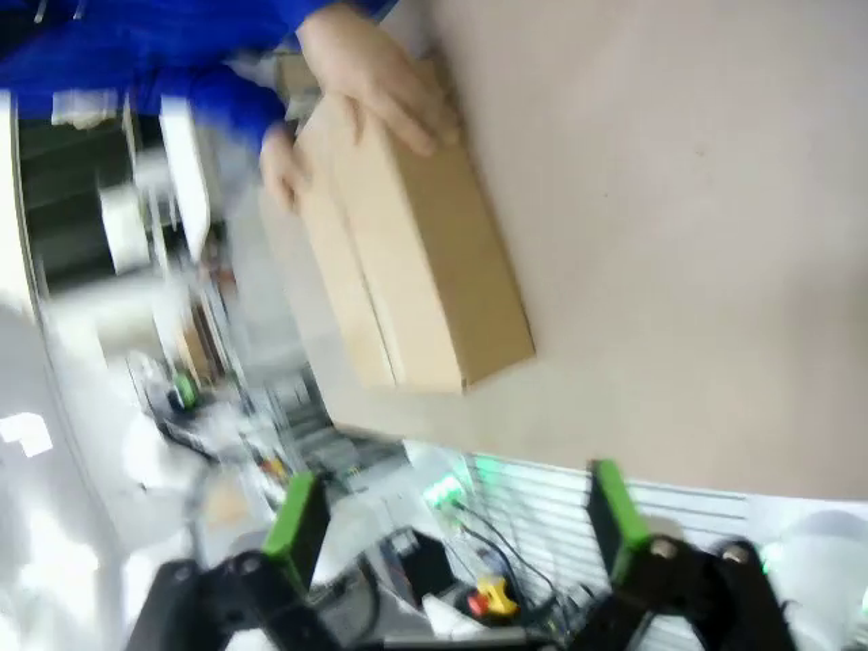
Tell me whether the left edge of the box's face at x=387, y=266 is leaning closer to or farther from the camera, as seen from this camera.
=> Farther from the camera
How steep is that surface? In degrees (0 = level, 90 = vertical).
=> 0°
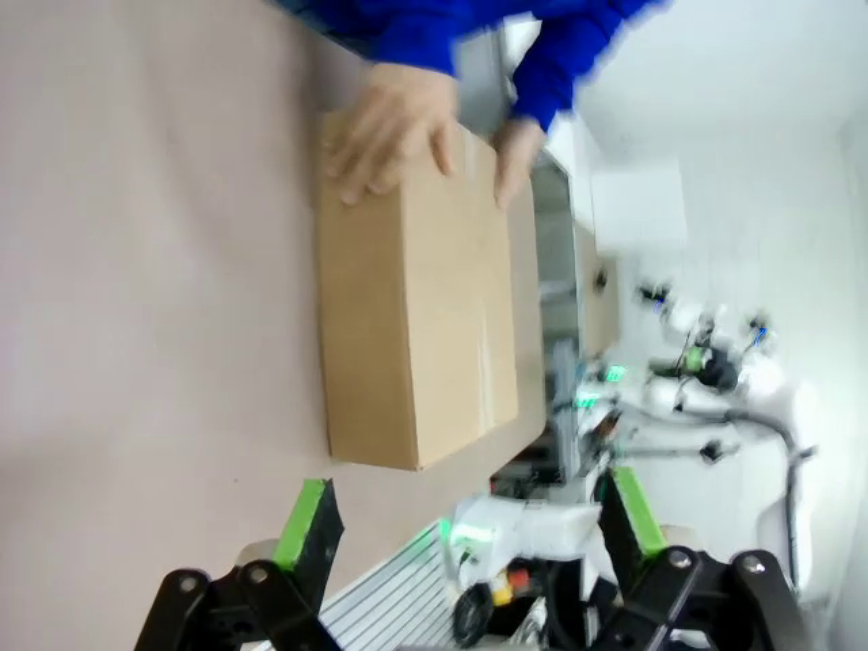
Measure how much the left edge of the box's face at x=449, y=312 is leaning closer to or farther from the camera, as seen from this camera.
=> 61° closer to the camera
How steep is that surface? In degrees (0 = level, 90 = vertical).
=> 1°
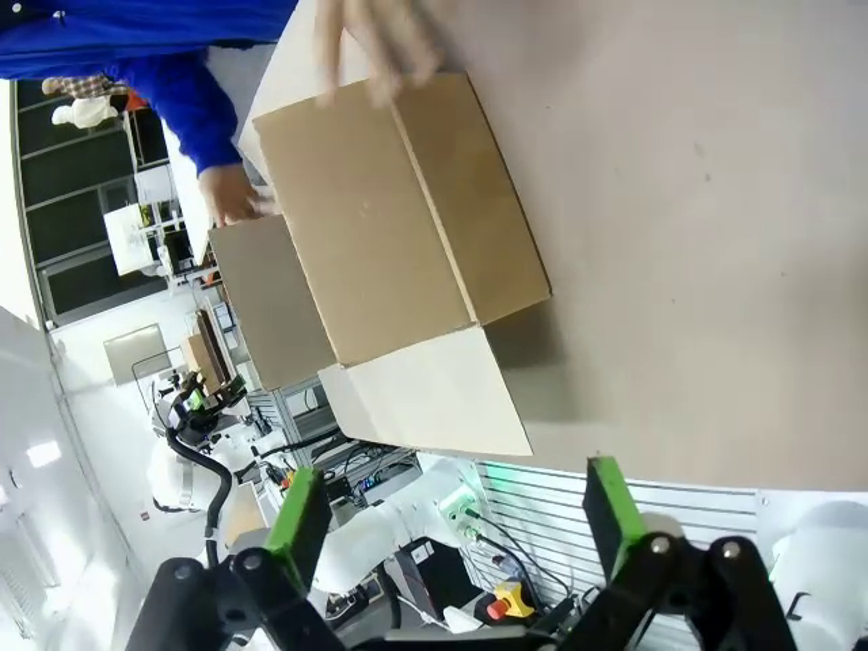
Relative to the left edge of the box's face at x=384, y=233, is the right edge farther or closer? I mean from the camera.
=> Farther
